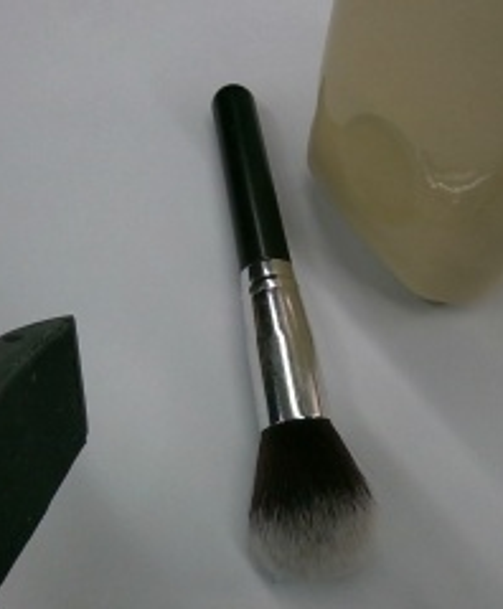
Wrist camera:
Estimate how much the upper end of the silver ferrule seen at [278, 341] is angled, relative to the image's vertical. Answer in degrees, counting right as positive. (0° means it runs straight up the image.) -11
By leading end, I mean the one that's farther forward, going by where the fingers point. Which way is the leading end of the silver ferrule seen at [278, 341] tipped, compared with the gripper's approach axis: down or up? Up.
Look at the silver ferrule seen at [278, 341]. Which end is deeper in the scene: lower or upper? Upper.
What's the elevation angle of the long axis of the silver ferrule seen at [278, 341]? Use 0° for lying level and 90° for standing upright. 4 deg.
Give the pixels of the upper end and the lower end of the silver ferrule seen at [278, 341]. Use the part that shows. [263, 262] and [294, 422]
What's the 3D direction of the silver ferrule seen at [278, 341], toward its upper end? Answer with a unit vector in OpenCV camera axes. x=-0.15, y=-0.87, z=0.48
